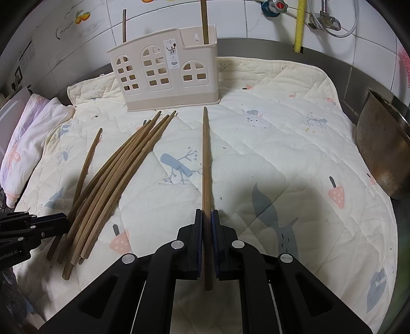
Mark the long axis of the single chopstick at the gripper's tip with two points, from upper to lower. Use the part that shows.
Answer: <205, 107> and <207, 290>
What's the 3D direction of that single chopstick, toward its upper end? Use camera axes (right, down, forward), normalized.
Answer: (0.00, -0.74, 0.67)
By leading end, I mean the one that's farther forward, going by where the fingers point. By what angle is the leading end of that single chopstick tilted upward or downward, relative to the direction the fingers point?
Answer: 36 deg up
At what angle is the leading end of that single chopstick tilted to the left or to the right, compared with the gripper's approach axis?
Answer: 0 deg
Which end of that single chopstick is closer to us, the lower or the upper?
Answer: lower
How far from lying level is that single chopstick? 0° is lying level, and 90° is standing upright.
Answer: 1 deg
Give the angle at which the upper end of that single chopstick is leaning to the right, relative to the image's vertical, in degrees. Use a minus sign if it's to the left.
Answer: -1
